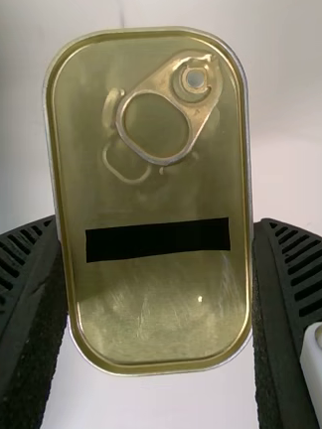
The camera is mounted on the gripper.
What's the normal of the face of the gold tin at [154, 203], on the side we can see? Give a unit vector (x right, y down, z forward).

(-0.03, 0.17, -0.98)

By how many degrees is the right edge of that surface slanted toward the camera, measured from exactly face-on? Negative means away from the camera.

2

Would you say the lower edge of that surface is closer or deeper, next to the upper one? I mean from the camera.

deeper

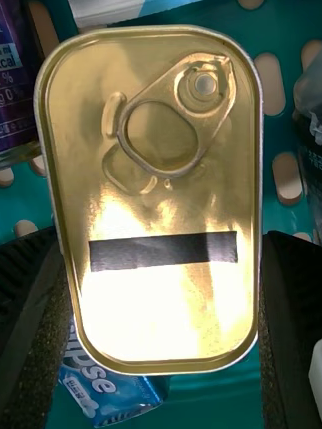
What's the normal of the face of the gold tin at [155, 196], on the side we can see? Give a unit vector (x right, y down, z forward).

(-0.06, 0.32, -0.95)

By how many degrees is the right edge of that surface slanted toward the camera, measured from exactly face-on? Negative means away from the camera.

5

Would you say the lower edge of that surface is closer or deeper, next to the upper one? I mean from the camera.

deeper

